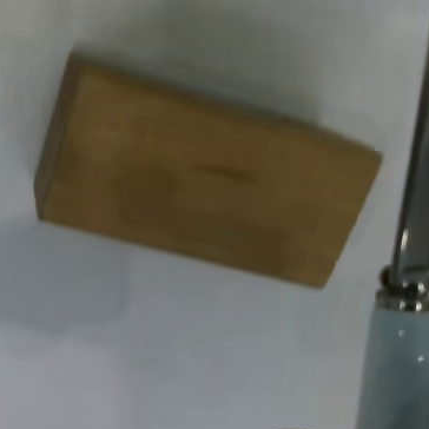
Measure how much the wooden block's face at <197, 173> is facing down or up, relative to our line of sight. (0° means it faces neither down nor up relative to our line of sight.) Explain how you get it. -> Normal (right, down, forward): [0.28, 0.24, -0.93]
Result: 11 degrees down
